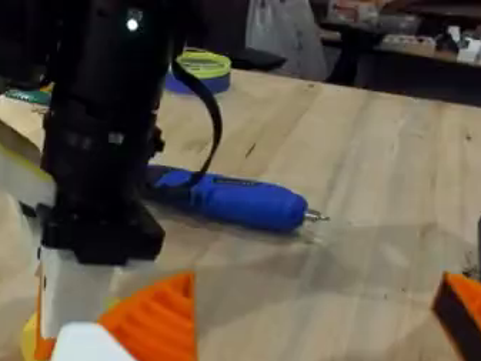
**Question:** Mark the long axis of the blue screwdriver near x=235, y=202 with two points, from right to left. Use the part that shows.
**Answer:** x=327, y=221 and x=145, y=184

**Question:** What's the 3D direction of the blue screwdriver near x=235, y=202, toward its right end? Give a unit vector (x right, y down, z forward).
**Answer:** (0.95, 0.19, -0.24)

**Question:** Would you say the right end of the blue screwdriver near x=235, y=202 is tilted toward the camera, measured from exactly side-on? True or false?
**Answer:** True

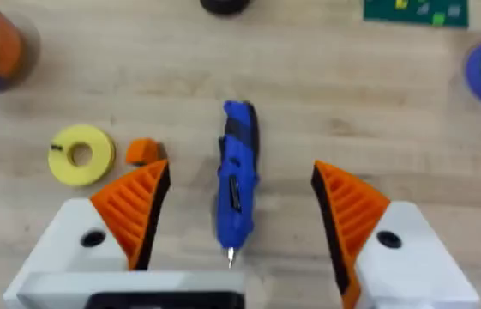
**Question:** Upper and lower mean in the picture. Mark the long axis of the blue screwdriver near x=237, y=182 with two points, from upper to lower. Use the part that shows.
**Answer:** x=244, y=101 and x=230, y=267

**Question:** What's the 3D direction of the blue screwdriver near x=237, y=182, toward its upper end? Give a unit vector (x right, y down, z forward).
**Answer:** (0.08, -0.98, 0.20)

